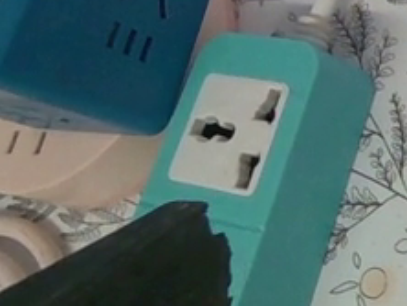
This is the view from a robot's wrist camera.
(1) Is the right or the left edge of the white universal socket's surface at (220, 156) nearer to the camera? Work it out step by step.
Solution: Normal (right, down, forward): x=-0.64, y=-0.25, z=-0.72
Result: The right edge
